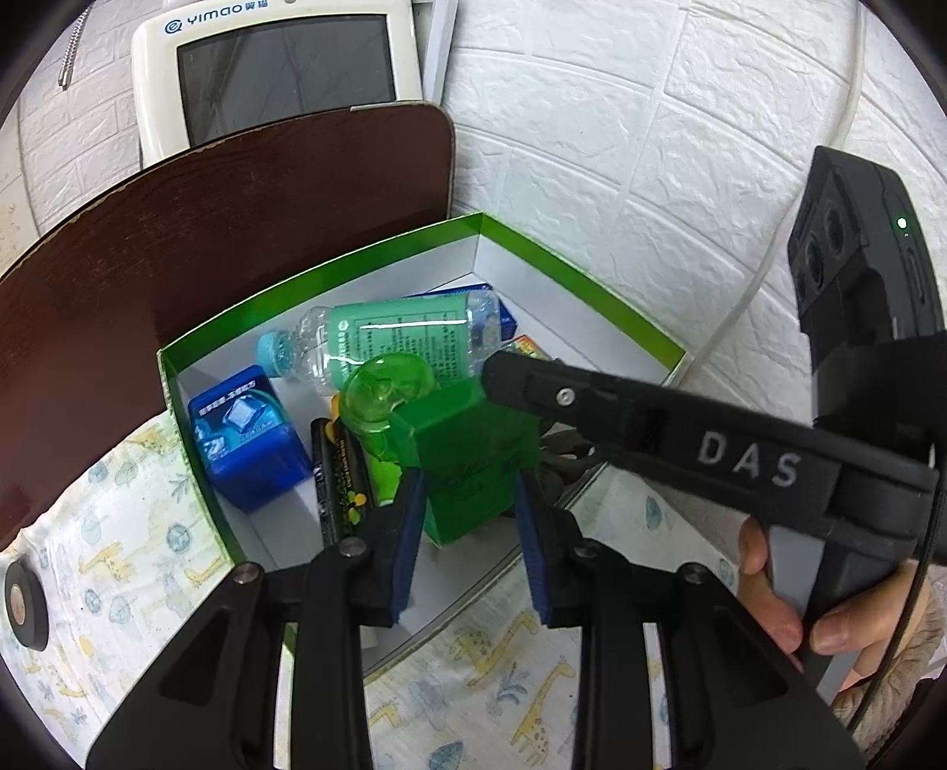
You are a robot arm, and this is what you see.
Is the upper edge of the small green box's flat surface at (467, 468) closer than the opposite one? yes
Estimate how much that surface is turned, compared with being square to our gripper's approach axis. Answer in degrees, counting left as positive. -29
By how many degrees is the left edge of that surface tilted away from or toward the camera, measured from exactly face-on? toward by 32°
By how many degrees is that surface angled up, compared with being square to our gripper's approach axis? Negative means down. -1
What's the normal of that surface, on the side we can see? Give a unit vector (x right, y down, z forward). (0.50, 0.25, -0.83)
